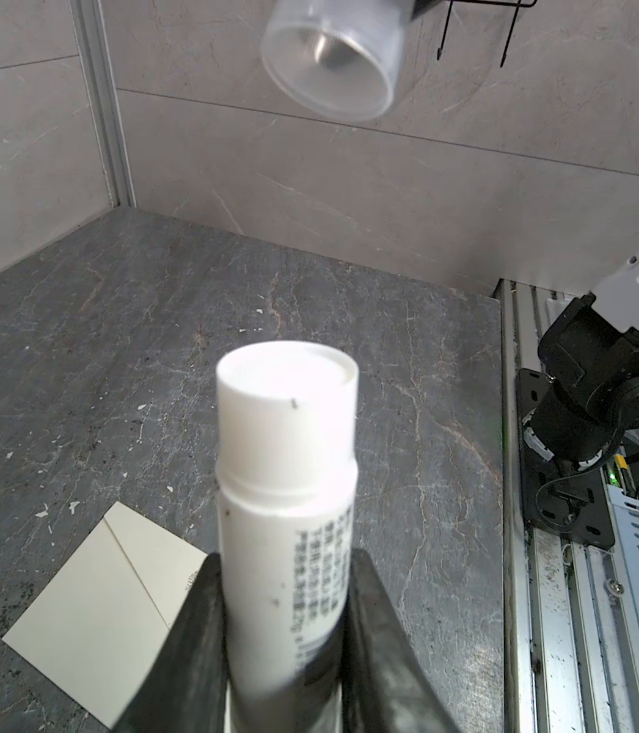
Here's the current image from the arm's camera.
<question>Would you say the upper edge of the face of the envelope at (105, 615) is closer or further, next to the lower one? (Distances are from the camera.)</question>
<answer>Further.</answer>
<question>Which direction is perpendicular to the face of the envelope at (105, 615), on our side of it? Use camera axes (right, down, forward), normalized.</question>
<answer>[0.10, -0.72, -0.69]</answer>
